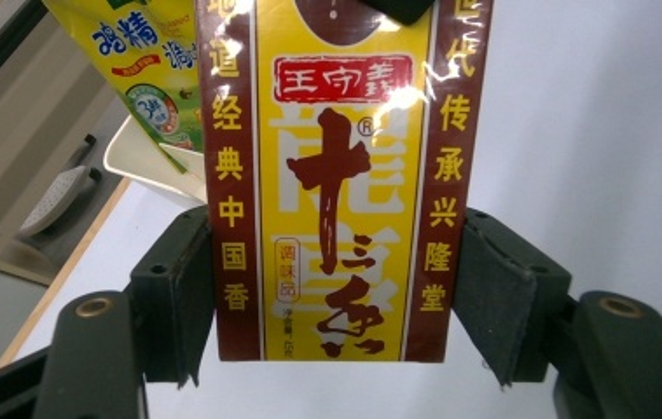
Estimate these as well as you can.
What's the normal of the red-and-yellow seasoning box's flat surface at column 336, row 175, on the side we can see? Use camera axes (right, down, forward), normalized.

(0.05, 0.17, -0.98)

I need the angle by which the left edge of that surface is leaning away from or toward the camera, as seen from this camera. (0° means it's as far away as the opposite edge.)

4 deg toward

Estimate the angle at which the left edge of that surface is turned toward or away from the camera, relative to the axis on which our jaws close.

3 deg away

